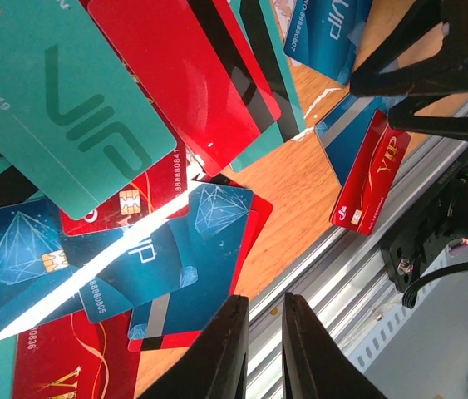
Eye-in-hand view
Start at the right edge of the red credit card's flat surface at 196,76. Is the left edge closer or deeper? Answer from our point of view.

closer

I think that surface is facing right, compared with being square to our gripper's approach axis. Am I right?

yep

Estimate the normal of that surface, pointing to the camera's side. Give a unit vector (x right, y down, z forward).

[0.51, 0.26, -0.82]

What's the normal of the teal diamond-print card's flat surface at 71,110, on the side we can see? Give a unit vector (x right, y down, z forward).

[0.47, 0.28, -0.84]

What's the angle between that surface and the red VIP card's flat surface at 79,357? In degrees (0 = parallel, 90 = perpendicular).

1°

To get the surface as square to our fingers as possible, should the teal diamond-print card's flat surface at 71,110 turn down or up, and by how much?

turn it down by 7°

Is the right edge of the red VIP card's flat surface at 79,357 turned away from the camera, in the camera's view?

yep

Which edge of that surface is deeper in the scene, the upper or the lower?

lower

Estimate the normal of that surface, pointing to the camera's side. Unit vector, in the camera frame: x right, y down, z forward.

[0.47, 0.30, -0.83]

